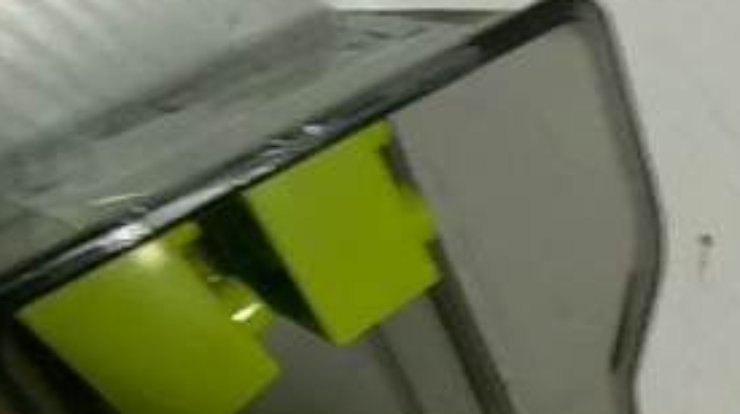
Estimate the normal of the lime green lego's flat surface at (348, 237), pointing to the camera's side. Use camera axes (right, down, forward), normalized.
x=0.46, y=0.14, z=-0.88
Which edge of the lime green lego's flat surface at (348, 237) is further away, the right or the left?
right
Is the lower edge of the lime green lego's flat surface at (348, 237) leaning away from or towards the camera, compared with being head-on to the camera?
away
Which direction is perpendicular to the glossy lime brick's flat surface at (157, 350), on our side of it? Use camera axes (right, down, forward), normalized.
x=0.51, y=0.14, z=-0.85
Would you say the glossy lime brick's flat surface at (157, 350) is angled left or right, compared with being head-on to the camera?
right
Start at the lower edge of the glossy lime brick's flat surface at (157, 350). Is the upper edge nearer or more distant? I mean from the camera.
nearer
